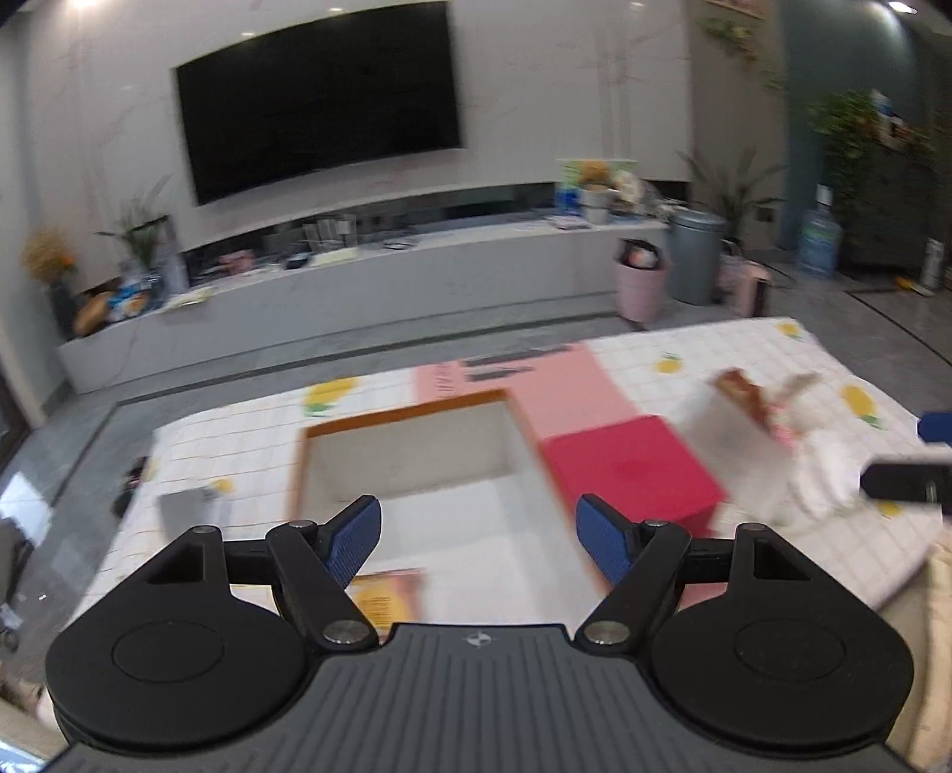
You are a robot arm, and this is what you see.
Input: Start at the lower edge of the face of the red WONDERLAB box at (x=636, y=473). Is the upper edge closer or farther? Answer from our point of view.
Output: farther
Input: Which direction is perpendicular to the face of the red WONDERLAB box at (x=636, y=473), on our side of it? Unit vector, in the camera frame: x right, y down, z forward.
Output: (-0.08, -0.83, -0.55)
